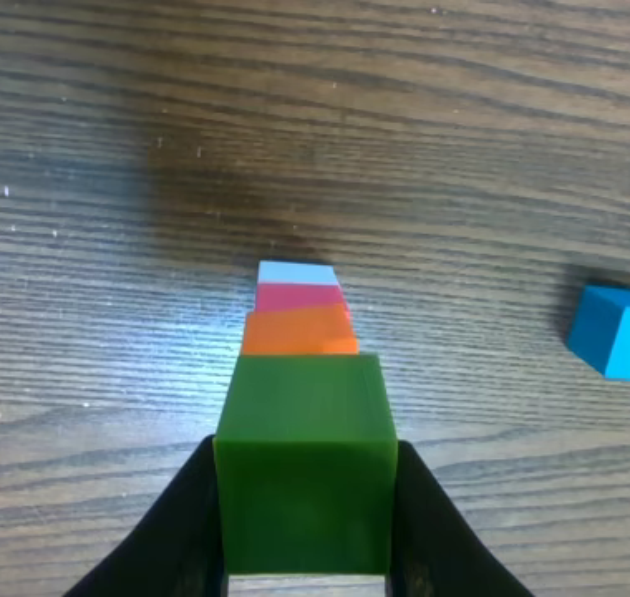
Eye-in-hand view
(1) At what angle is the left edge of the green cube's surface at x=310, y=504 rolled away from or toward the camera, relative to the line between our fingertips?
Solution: Toward by 5°.
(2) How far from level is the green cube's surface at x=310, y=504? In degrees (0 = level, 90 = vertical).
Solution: 4°.
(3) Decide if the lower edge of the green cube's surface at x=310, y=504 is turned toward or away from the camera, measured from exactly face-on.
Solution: Away.
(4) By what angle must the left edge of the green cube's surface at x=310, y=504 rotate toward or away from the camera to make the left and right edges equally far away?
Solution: Turn it away from the camera by 1°.
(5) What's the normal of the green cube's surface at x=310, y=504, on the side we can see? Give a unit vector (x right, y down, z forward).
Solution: x=0.02, y=0.21, z=-0.98
